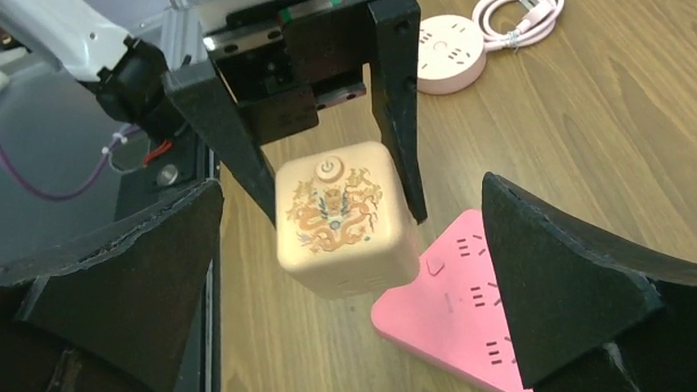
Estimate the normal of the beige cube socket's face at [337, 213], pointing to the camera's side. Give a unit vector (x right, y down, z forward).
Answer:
x=-0.24, y=-0.43, z=-0.87
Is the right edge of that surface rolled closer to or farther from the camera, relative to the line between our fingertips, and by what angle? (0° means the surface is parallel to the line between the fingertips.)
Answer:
11° closer.
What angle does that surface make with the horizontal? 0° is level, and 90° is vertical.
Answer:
5°.
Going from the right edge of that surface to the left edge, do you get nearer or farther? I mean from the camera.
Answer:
Farther.
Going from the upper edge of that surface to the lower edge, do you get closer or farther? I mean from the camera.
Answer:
Closer.
